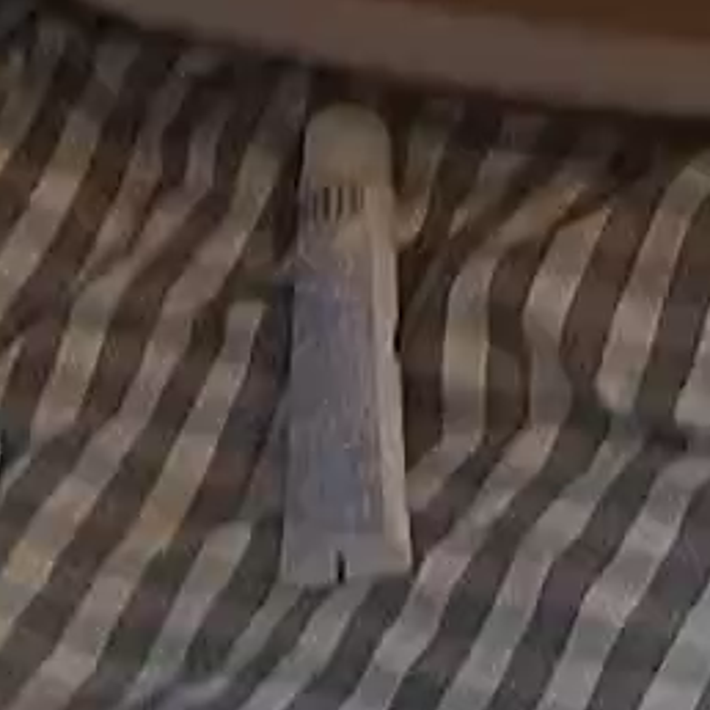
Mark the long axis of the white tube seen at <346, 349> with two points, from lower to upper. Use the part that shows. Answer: <346, 591> and <347, 103>
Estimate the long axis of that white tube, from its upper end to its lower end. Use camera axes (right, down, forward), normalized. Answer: [-0.01, 0.94, -0.33]
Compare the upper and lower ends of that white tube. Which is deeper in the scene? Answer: upper
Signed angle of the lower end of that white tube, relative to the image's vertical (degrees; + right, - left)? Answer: 0
